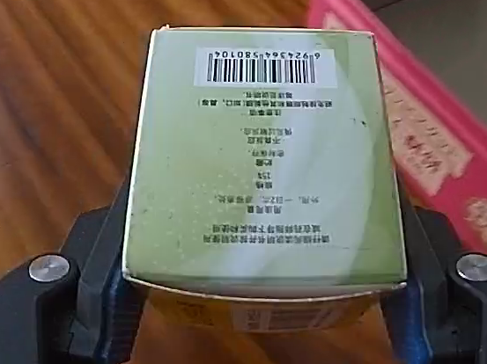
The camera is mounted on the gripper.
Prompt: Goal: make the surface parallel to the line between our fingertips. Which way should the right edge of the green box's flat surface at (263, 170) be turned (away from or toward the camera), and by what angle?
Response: 0°

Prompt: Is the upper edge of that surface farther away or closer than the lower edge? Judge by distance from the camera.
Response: farther away

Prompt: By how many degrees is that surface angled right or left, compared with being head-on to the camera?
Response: 2° right

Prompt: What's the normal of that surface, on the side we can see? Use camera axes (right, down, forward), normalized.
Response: x=0.00, y=-0.37, z=-0.93

